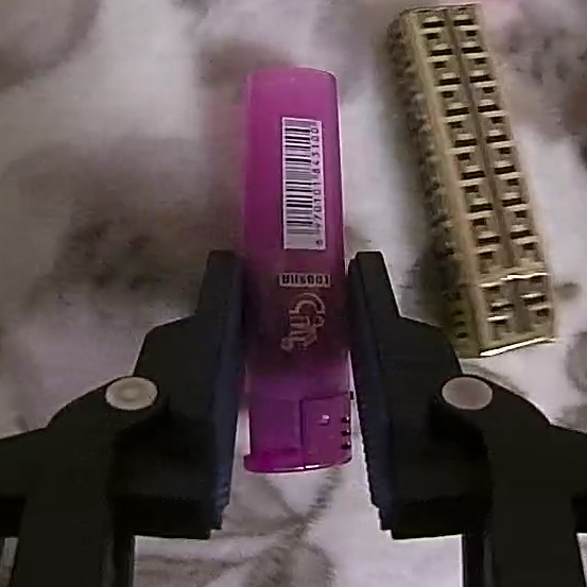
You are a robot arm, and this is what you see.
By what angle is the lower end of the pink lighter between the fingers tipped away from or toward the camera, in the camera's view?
toward the camera by 4 degrees

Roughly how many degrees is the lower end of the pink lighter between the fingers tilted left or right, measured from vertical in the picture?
0 degrees

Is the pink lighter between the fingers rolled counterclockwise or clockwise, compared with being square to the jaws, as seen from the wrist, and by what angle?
0 degrees

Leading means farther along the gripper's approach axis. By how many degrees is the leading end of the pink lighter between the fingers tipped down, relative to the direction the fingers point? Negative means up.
-56

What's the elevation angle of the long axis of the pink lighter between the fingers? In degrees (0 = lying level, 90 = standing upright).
4 degrees

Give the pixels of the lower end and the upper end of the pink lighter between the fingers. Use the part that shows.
(x=295, y=471) and (x=294, y=68)

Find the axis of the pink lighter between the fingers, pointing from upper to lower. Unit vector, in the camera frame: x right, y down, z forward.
[0.00, 1.00, -0.03]

